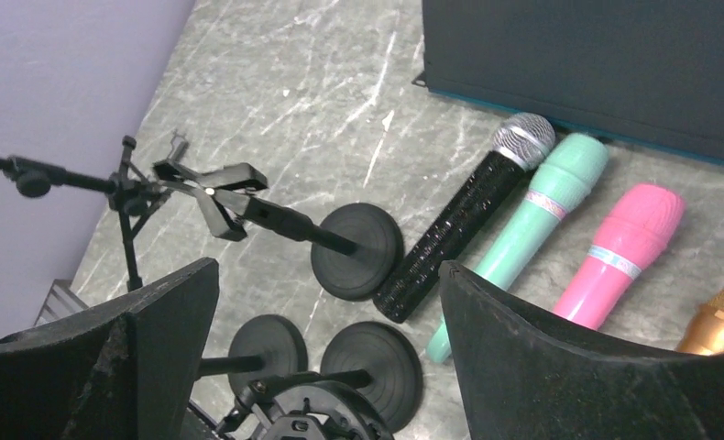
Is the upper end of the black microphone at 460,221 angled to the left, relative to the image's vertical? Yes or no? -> No
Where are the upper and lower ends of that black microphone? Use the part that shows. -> 544,118 and 383,314
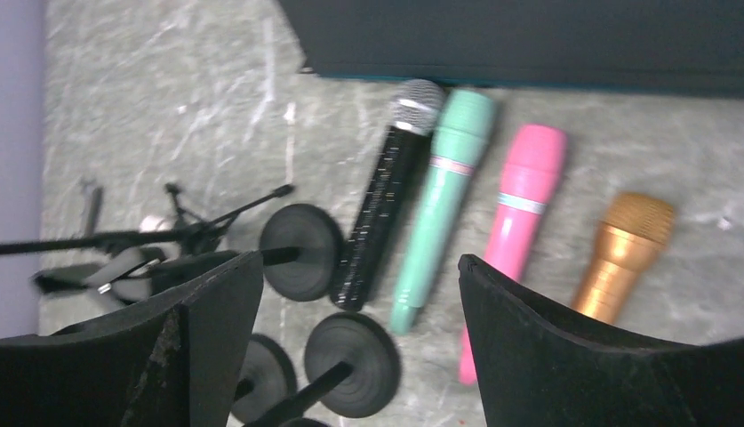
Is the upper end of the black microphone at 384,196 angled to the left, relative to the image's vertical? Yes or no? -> No
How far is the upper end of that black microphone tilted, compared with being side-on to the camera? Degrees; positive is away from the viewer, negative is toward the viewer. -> -11
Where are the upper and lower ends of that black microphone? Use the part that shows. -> 425,80 and 343,309
